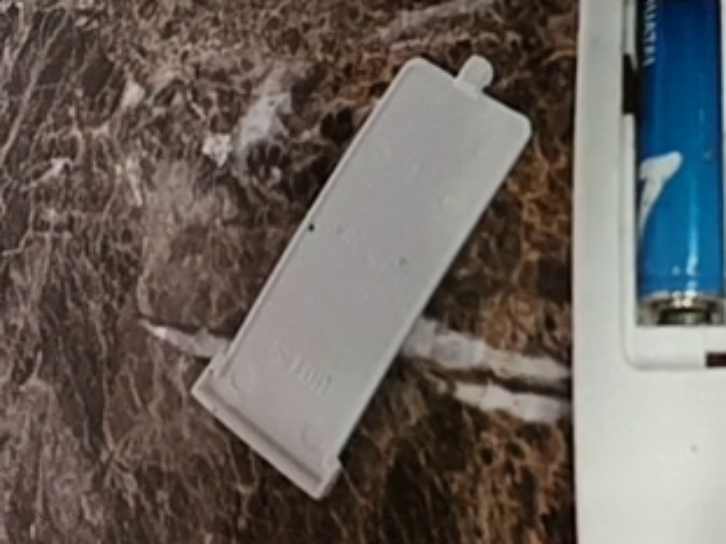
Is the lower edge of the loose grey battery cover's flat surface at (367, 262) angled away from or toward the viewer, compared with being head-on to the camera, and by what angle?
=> toward the viewer by 11°
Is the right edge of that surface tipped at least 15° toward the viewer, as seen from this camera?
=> yes
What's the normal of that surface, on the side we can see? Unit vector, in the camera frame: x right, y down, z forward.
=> x=-0.40, y=-0.17, z=-0.90
